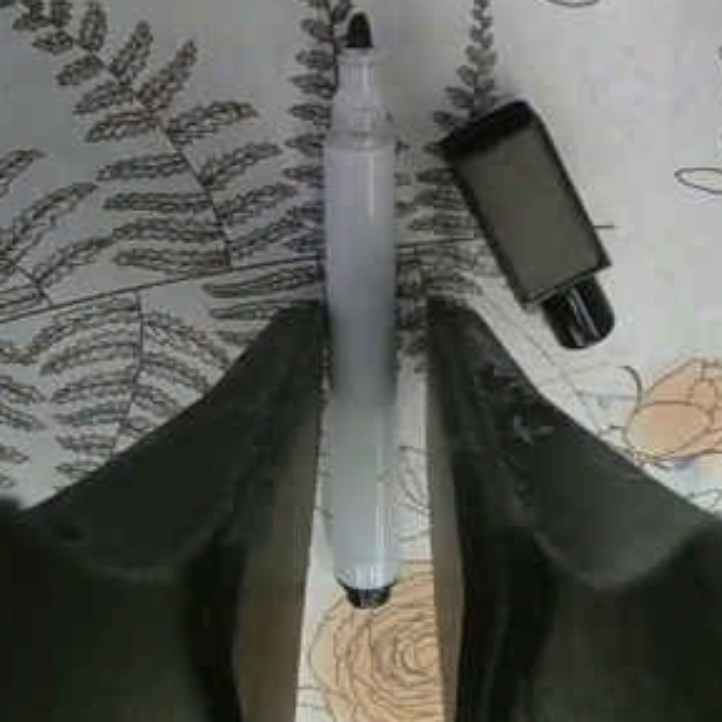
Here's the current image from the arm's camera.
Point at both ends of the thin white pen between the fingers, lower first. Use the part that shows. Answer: (364,605) and (357,13)
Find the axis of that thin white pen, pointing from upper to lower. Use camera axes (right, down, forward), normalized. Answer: x=0.01, y=0.89, z=0.45
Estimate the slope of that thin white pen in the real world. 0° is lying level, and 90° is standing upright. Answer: 2°
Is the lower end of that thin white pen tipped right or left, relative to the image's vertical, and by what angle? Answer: right by 1°
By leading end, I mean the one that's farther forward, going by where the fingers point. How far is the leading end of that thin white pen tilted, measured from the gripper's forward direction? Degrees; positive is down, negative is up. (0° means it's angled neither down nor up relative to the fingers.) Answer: -58
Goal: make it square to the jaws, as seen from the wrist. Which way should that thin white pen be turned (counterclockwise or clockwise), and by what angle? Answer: 0°
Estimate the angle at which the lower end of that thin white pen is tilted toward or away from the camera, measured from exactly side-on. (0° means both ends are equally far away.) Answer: away by 25°
